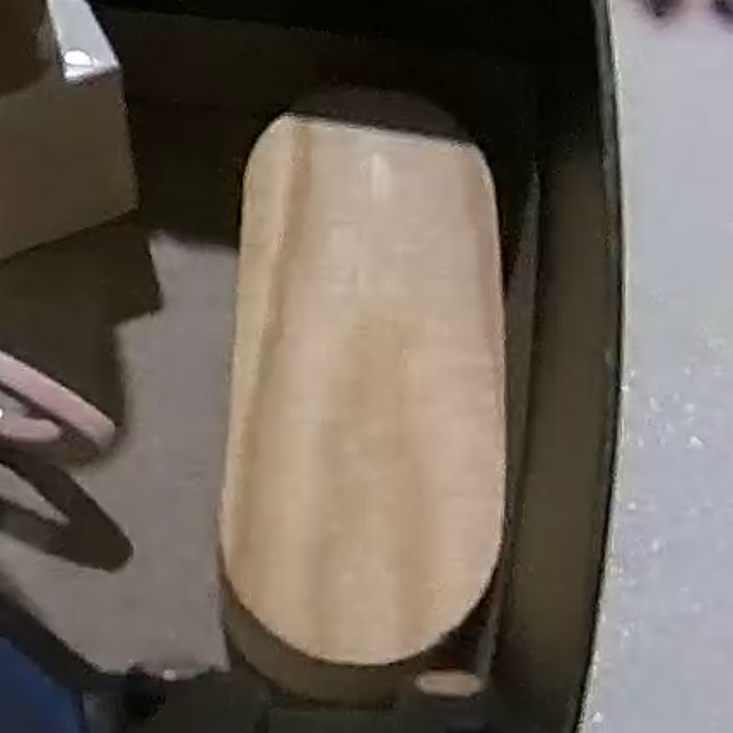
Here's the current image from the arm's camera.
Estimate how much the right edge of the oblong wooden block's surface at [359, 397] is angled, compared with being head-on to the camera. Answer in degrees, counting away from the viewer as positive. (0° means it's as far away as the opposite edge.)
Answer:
4
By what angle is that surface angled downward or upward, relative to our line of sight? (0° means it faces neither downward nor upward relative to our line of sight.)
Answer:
24° upward.
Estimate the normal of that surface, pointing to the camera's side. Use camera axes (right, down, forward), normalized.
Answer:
x=0.06, y=-0.43, z=-0.90
